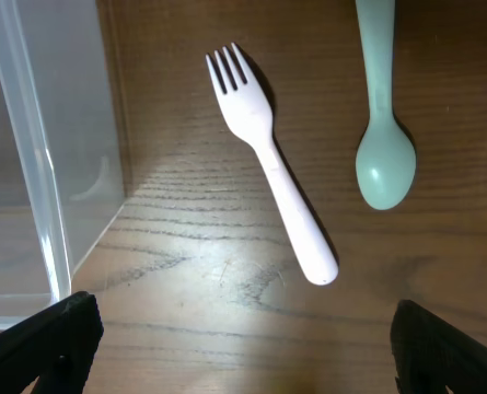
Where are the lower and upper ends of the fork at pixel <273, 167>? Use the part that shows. <327, 283> and <218, 48>
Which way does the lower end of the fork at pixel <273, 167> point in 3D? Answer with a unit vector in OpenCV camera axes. x=0.43, y=0.84, z=0.32
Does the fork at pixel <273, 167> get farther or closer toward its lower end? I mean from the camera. farther
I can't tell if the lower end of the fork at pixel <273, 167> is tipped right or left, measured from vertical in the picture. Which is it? right
